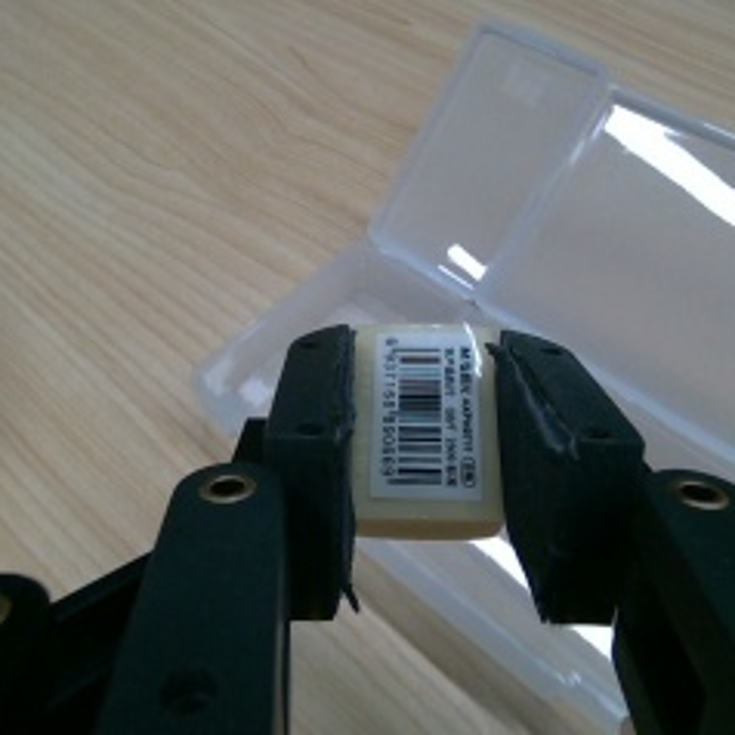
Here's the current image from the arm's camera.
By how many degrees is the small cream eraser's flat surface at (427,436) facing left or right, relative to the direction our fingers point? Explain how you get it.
Normal (right, down, forward): [0.04, -0.42, -0.91]
Fingers: [0.00, -0.31, 0.95]
Result: 2° right.
